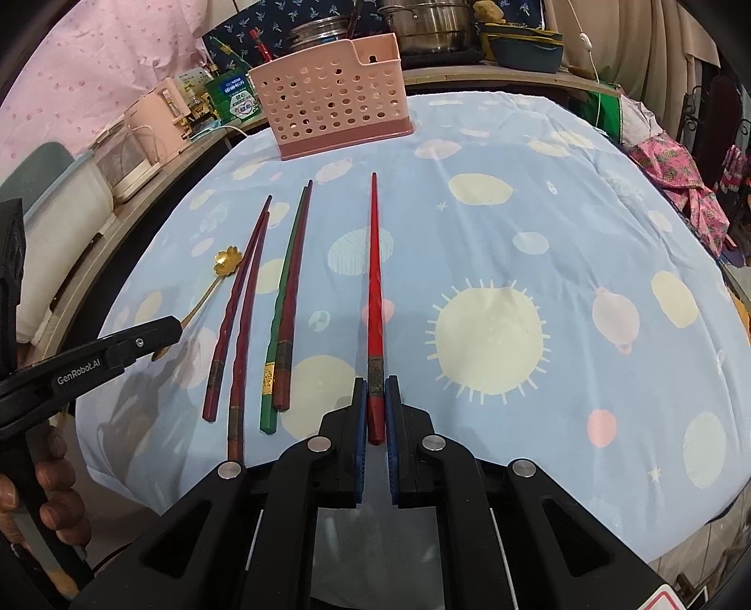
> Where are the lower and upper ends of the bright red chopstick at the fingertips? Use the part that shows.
376,444 and 374,172
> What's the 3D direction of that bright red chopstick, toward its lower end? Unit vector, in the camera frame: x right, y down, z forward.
(0.01, 0.75, -0.66)
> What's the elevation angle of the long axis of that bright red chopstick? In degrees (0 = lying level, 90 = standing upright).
4°
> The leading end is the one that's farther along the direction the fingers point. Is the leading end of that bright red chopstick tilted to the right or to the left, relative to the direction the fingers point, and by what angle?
1° to the left
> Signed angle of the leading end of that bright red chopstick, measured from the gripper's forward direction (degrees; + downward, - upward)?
-36
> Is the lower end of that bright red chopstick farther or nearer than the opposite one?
nearer
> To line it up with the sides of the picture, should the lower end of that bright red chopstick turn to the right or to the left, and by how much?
0°
